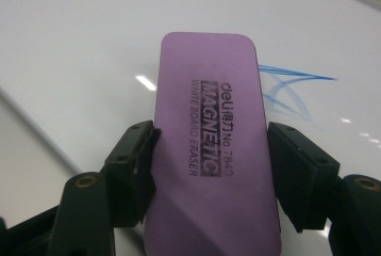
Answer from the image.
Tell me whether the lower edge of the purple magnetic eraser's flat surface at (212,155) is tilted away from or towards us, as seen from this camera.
Towards.
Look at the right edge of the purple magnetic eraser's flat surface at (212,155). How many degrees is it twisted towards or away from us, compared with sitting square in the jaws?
0°.
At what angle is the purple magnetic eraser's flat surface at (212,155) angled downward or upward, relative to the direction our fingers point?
Up by 40°.
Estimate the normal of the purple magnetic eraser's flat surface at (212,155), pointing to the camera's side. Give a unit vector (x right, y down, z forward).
(0.02, -0.38, -0.93)
